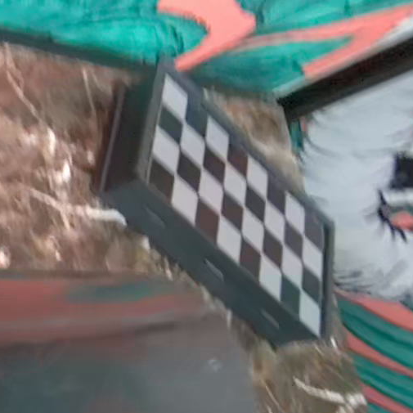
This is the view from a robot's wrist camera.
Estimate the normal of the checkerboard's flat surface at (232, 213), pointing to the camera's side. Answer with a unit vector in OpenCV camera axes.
[0.85, -0.31, -0.43]
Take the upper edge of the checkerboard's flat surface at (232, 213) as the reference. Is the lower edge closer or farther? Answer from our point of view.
closer
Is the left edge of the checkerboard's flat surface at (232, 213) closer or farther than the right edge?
closer
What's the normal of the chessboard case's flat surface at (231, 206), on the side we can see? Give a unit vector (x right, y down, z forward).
[0.85, -0.31, -0.43]
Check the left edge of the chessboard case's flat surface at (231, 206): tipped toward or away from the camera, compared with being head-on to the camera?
toward the camera
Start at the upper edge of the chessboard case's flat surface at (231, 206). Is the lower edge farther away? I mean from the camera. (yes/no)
no
